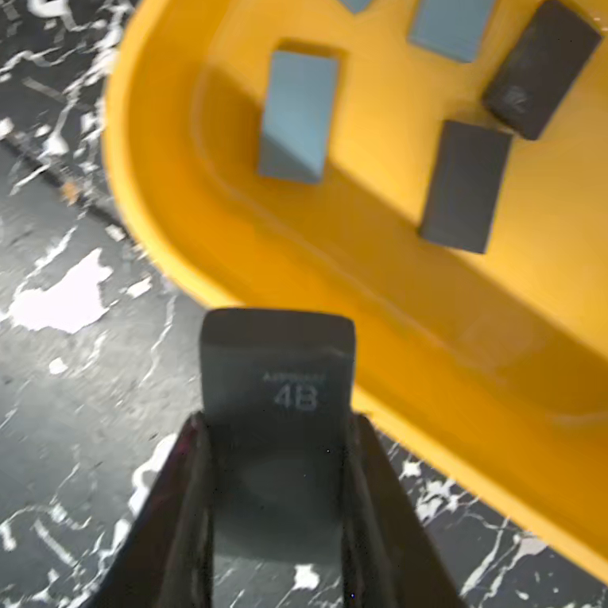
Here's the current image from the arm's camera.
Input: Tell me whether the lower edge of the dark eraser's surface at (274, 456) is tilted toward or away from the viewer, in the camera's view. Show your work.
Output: Normal (right, down, forward): [-0.07, 0.55, -0.83]
Result: Away from the viewer.
